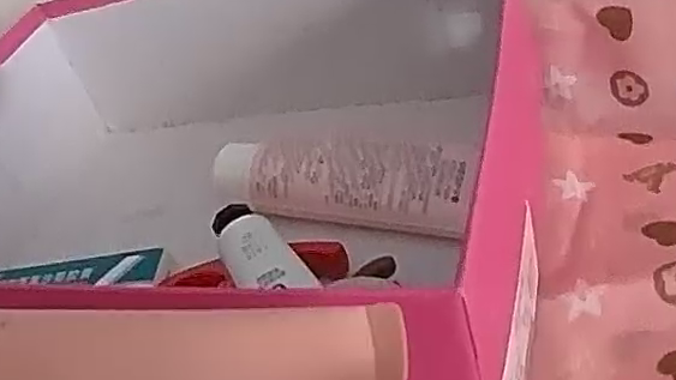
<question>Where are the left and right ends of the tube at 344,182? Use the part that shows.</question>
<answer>213,171 and 474,195</answer>
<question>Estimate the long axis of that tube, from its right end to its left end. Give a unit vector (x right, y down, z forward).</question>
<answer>x=-0.92, y=-0.09, z=0.37</answer>
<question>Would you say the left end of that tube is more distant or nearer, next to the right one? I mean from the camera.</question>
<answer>more distant</answer>
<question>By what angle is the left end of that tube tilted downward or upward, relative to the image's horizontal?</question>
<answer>upward by 5 degrees</answer>
